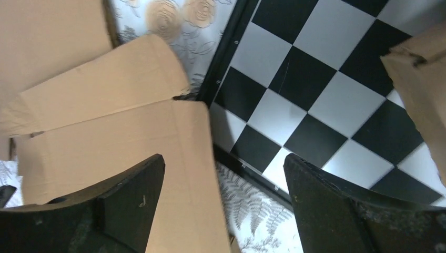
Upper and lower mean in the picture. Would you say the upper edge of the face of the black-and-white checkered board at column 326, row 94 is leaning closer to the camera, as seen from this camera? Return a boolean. True
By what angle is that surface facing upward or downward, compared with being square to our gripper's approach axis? 27 degrees upward.
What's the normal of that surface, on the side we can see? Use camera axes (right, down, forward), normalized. x=-0.41, y=0.35, z=-0.84
